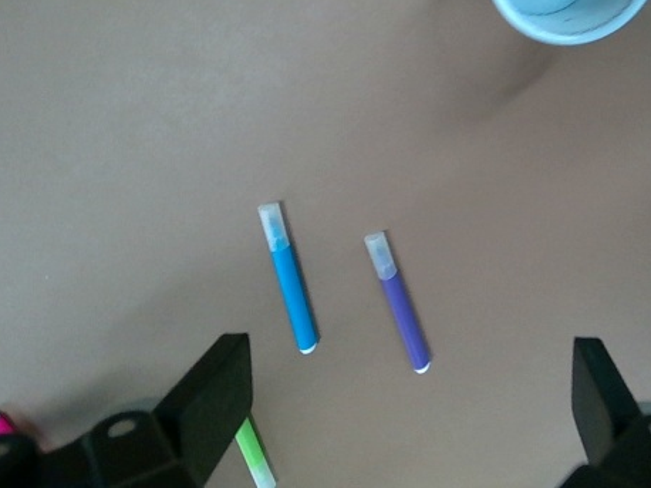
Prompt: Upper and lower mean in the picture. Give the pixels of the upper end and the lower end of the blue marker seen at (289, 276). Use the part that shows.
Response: (267, 203) and (312, 351)

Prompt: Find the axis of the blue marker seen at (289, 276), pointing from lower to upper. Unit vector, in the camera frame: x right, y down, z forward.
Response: [-0.25, -0.88, -0.41]

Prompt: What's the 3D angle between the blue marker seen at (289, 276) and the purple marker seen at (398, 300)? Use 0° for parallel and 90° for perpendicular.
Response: 7 degrees

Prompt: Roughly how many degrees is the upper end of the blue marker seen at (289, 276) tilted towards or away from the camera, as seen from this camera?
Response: 27 degrees towards the camera

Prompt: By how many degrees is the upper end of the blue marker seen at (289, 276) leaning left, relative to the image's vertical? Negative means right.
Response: 17

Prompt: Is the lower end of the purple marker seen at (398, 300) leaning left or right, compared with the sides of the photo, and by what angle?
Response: 21 degrees right

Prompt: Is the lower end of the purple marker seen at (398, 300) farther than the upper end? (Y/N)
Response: Y

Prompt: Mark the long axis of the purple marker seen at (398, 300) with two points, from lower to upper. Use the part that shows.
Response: (425, 371) and (372, 233)

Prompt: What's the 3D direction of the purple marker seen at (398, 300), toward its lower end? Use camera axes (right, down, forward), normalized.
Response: [0.36, 0.85, 0.38]

